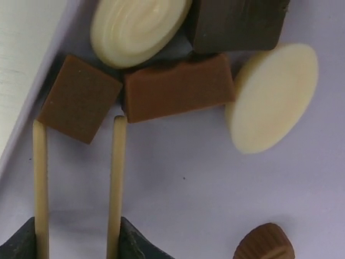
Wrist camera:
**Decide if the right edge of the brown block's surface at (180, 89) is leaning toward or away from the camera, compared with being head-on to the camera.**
away

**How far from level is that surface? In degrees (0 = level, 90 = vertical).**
3 deg

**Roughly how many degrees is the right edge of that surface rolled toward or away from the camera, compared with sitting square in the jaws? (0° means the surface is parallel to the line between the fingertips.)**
2 deg away

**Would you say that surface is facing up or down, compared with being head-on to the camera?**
down

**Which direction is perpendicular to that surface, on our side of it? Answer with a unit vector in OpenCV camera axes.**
x=0.26, y=0.38, z=-0.89

